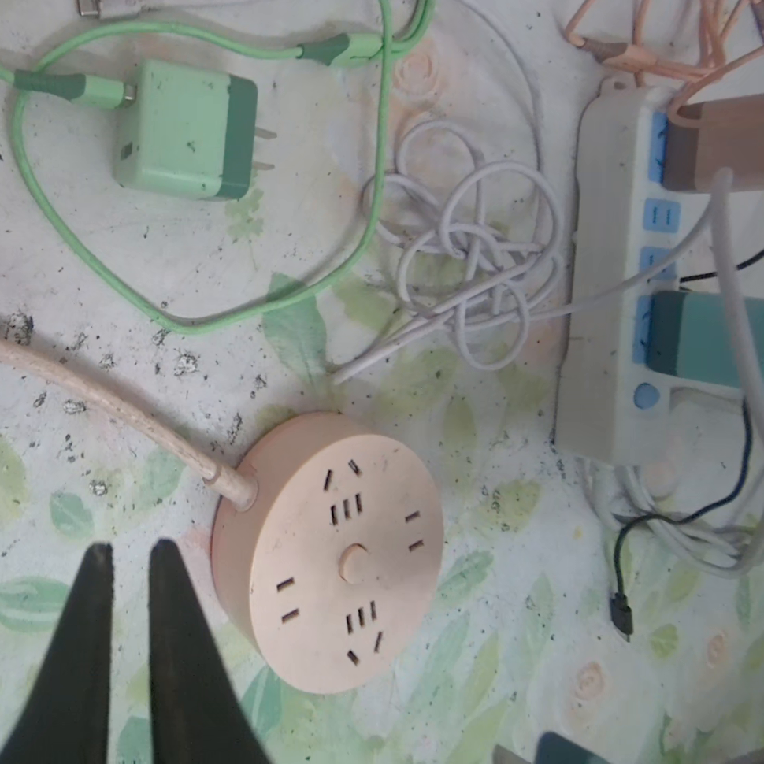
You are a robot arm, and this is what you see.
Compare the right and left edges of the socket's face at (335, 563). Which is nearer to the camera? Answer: left
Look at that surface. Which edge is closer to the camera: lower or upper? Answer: upper
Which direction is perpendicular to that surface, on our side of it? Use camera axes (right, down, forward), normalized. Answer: x=0.71, y=0.21, z=-0.67
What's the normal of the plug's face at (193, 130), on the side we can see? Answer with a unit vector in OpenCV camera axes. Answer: x=0.68, y=0.22, z=-0.70
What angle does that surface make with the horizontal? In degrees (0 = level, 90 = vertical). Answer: 3 degrees
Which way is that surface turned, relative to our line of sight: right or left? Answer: right
